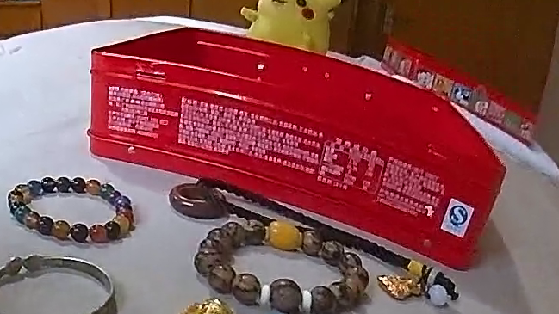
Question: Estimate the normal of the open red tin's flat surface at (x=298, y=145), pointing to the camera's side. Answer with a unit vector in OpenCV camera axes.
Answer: x=-0.12, y=0.26, z=-0.96

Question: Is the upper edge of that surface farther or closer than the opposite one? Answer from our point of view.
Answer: Closer

